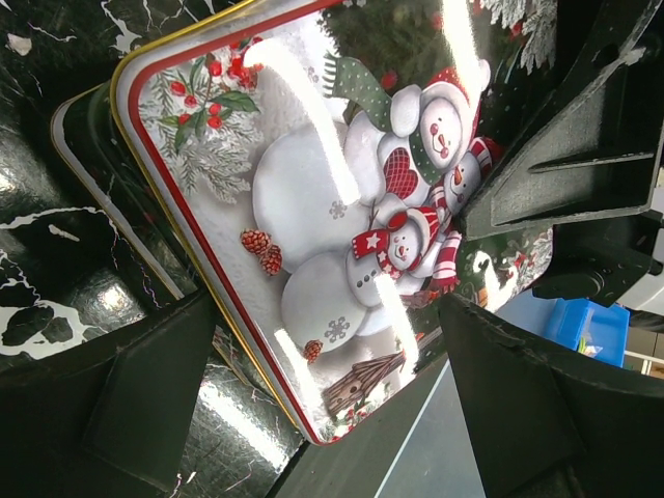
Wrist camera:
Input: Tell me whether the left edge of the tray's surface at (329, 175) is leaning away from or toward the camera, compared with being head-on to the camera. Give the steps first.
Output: Normal (right, down, forward): (0.55, 0.28, -0.79)
Result: toward
